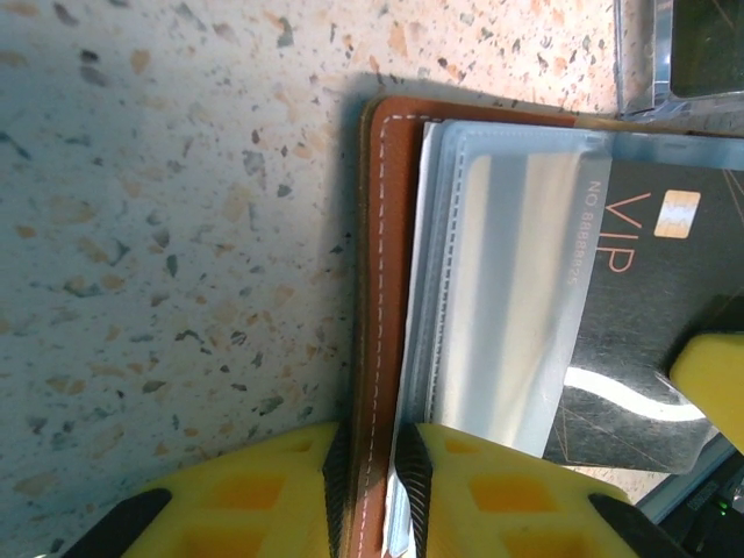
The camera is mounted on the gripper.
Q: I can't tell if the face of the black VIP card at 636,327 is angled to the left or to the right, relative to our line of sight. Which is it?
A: Right.
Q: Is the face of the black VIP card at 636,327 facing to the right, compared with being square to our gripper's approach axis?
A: Yes.
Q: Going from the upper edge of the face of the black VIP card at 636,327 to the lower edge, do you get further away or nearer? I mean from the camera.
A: Further away.
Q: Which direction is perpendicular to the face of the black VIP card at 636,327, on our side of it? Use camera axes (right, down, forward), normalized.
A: (0.21, 0.34, -0.92)
